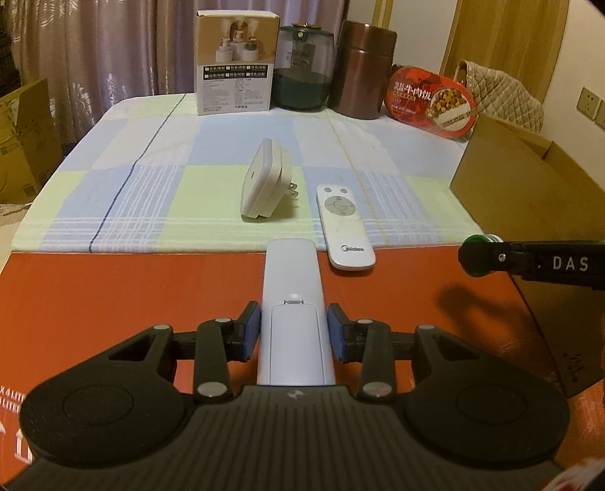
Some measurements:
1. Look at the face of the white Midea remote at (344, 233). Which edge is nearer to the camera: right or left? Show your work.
Normal (right, down, forward): [0.15, -0.67, -0.72]
Result: The left edge.
